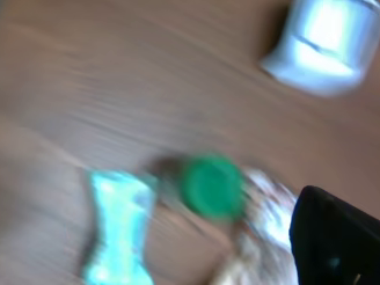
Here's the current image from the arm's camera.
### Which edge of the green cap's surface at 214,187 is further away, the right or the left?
Right

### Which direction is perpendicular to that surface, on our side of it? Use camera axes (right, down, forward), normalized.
(0.45, -0.05, -0.89)

